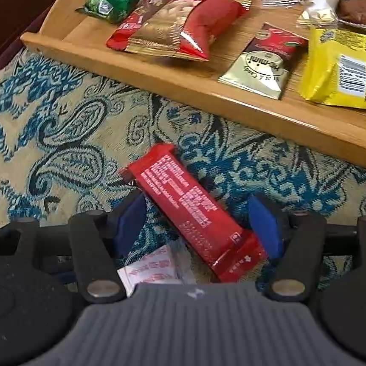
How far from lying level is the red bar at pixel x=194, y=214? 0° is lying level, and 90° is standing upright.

11 degrees

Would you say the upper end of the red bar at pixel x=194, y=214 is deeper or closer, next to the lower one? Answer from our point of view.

Deeper

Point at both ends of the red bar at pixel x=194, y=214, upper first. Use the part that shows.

x=141, y=153 and x=249, y=272

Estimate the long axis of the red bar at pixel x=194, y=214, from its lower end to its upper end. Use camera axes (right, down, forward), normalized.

(-0.63, -0.71, 0.30)

